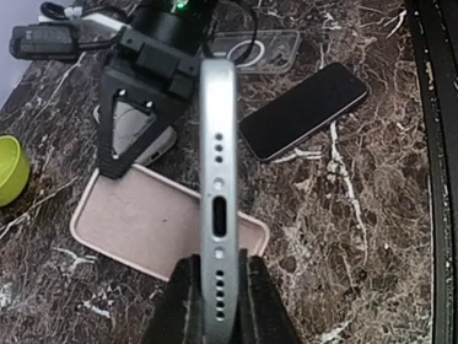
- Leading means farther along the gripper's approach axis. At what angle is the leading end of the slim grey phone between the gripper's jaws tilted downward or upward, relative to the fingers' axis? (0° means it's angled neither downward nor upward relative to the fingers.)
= upward by 49°
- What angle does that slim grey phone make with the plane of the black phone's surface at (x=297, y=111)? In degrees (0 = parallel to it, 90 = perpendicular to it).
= 31°
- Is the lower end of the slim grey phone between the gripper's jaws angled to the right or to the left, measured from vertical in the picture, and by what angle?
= to the right by 1°
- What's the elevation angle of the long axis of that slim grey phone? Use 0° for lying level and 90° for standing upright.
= 32°
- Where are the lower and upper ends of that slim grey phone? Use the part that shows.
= (x=220, y=343) and (x=218, y=59)
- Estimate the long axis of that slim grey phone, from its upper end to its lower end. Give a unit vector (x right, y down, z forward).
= [0.01, 1.00, -0.01]
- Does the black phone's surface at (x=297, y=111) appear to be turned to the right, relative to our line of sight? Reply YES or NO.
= NO
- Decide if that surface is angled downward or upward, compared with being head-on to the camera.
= upward
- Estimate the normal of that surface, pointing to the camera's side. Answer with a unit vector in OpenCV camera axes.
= [-0.37, -0.51, -0.78]
